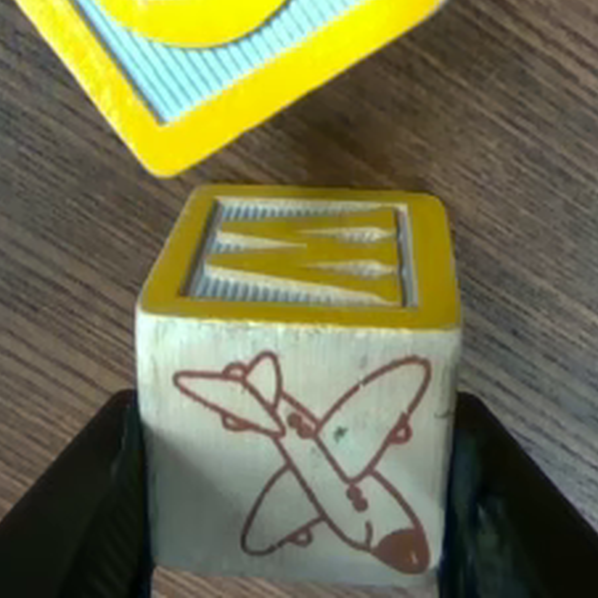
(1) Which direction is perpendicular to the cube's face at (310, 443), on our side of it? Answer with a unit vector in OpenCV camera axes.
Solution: [-0.10, 0.48, -0.87]
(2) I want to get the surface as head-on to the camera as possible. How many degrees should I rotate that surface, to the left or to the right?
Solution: Turn it 6° right.
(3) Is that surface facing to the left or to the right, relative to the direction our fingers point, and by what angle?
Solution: 5° left.
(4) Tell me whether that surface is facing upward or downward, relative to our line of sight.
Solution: Down.
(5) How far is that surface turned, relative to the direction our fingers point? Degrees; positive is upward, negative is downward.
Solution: 7
